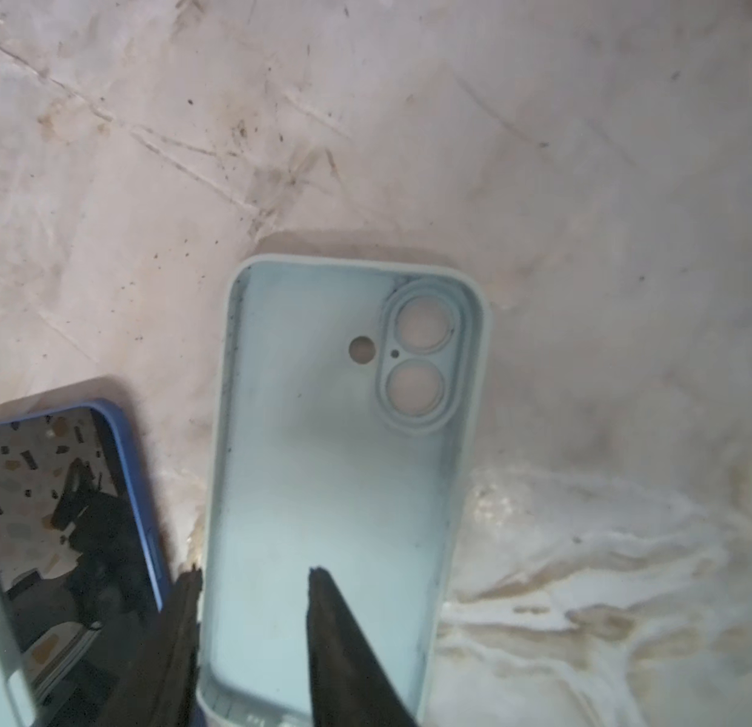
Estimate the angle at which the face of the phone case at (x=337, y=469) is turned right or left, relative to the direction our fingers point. Left by 17°
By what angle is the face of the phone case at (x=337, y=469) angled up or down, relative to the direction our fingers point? Up by 20°
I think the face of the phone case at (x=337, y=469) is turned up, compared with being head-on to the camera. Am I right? No
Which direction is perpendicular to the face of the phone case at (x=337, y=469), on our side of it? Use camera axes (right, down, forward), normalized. [0.02, 0.12, -0.99]
